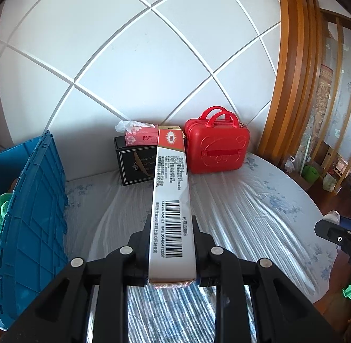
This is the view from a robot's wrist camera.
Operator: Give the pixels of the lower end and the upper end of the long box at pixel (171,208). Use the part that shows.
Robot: (172,287) and (170,129)
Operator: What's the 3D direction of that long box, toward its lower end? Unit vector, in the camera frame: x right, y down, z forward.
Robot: x=0.03, y=0.70, z=-0.72
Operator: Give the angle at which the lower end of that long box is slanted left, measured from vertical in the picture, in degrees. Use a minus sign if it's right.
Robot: -1
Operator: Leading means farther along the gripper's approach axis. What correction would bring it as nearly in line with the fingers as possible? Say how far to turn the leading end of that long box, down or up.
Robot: turn it 31° down
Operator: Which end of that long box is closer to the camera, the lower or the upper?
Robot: lower
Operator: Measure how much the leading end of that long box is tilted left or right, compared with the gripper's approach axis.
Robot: 0°
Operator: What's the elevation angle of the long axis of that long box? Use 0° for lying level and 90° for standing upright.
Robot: 6°
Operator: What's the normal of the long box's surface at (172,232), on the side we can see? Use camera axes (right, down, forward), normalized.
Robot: x=0.02, y=-0.72, z=-0.69
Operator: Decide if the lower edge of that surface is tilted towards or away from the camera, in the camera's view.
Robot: towards
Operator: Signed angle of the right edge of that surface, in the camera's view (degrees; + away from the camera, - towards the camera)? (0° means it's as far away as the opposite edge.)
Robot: 1
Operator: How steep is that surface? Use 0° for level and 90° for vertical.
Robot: 6°
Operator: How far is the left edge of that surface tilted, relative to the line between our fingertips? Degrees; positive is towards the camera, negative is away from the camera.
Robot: -1
